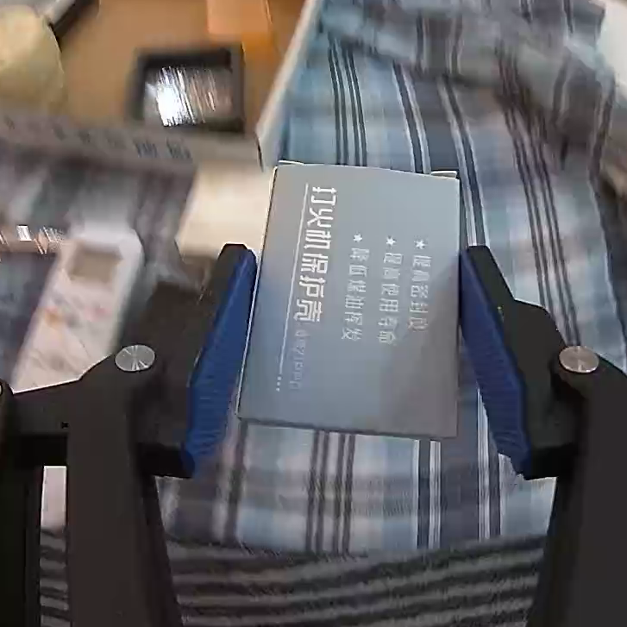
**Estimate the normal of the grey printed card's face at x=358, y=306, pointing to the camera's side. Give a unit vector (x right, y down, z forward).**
x=-0.06, y=-0.25, z=-0.97

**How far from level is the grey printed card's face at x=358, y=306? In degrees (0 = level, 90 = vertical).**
10 deg

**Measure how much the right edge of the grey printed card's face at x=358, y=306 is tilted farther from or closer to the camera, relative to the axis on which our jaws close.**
0 deg

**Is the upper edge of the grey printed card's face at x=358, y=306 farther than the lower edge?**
yes

